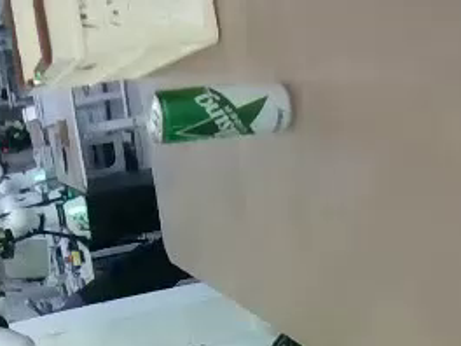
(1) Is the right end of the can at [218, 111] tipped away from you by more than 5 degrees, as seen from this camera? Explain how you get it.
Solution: Ends: right [290, 109]; left [146, 117]
Axis, left to right (right, down, forward): x=0.92, y=-0.09, z=0.38
Result: Yes
